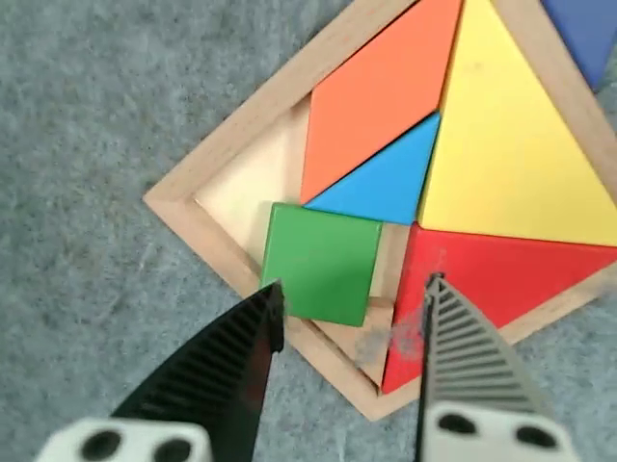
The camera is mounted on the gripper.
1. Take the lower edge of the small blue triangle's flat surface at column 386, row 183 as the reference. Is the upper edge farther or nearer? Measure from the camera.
nearer
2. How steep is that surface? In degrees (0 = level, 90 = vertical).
1°
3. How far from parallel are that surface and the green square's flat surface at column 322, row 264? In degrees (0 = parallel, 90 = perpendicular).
3°
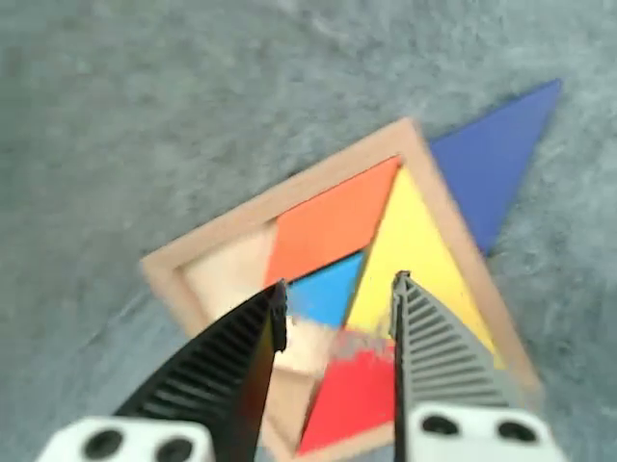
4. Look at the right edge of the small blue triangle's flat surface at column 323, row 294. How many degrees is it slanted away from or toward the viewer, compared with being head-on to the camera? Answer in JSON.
{"direction": "toward", "degrees": 6}
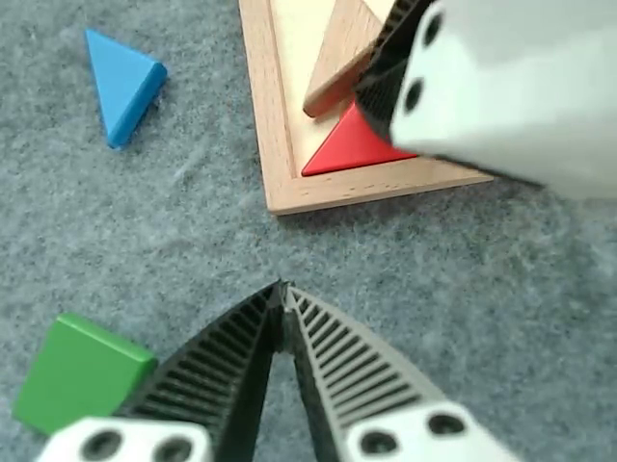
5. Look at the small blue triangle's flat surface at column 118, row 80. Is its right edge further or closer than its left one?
closer
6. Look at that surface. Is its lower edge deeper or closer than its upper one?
closer
